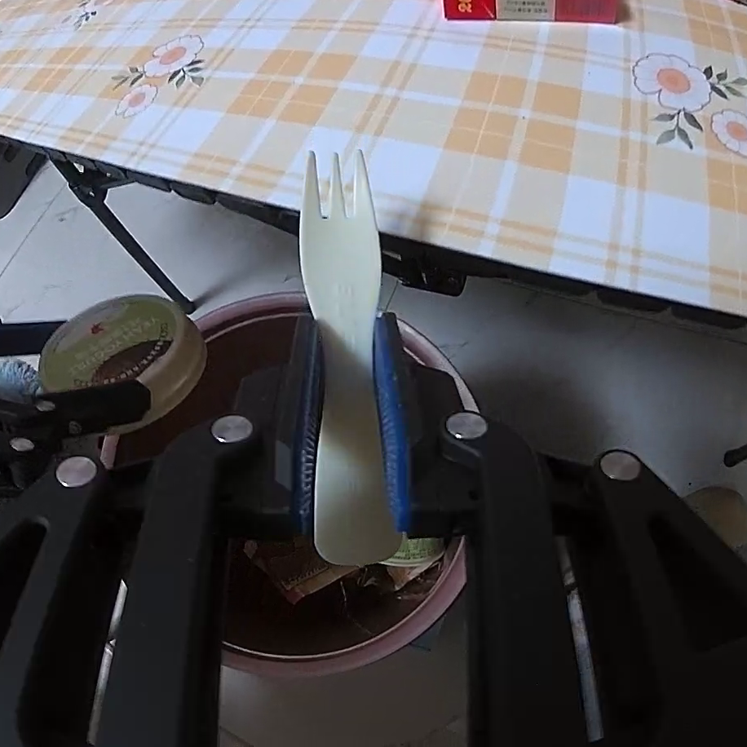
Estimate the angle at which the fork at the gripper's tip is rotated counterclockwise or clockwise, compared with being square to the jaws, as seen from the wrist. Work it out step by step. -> Ends: upper <334, 150>; lower <357, 566>
Axis, lower to upper (right, down, forward): x=-0.07, y=-0.99, z=0.16
Fingers: x=-0.05, y=-0.55, z=0.83
Result: 4 degrees counterclockwise
